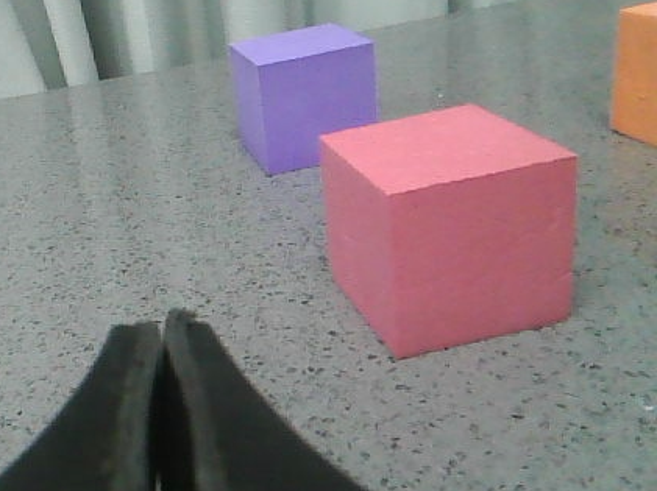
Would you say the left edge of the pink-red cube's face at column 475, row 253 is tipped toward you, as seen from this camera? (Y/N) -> Y
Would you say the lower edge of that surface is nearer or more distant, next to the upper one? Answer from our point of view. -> more distant
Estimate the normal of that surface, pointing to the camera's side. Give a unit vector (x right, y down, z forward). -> [0.33, 0.42, -0.84]
